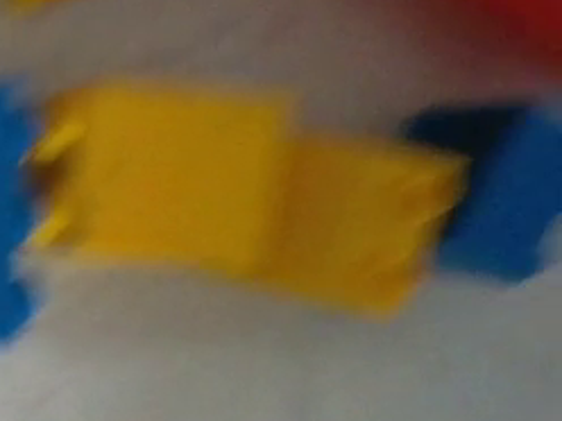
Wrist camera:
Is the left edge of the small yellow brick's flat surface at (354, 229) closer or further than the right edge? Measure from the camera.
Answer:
closer
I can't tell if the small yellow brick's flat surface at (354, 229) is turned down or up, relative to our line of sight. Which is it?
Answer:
down
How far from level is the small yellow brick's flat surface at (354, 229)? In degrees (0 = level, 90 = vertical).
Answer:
6°
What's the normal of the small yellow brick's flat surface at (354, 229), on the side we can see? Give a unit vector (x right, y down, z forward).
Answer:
x=0.45, y=0.11, z=-0.89
